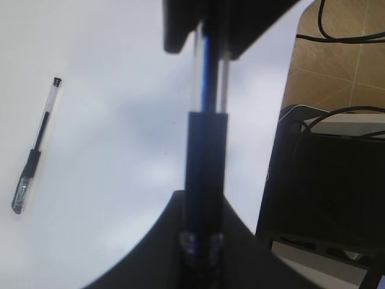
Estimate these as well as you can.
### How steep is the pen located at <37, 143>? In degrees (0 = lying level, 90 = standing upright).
3 degrees

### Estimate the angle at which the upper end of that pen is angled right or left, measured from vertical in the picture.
17 degrees right

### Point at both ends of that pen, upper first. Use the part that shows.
<58, 78> and <15, 213>

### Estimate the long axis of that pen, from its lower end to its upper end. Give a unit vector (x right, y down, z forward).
(0.19, -0.97, 0.18)

